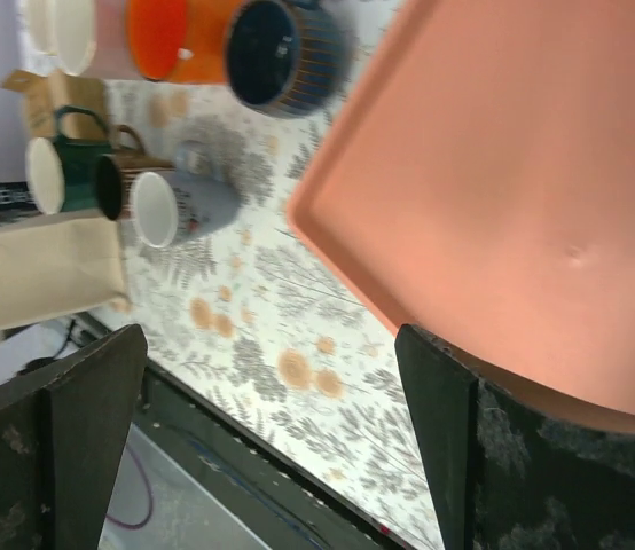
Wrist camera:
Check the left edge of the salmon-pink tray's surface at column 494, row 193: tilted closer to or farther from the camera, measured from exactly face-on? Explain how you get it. Normal (right, down, forward): [-0.59, 0.20, -0.78]
Result: farther
